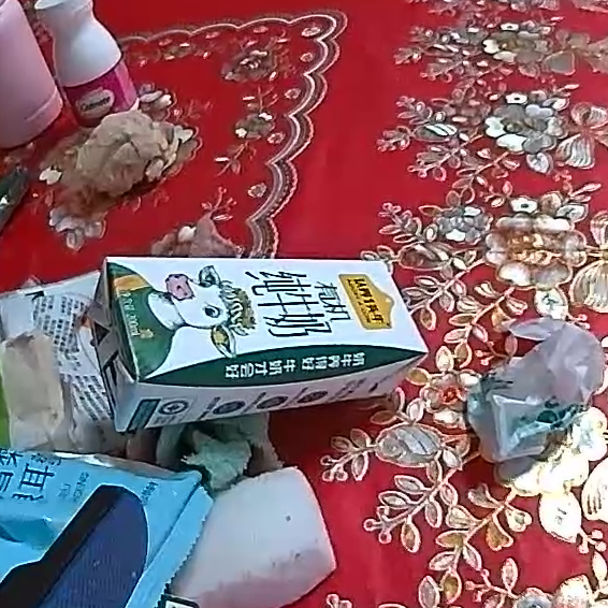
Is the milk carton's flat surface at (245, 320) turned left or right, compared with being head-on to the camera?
right

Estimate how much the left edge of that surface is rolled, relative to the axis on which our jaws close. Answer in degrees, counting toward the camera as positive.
32

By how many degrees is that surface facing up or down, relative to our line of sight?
up by 38 degrees

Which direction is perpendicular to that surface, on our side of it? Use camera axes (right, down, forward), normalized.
[0.43, -0.59, -0.68]

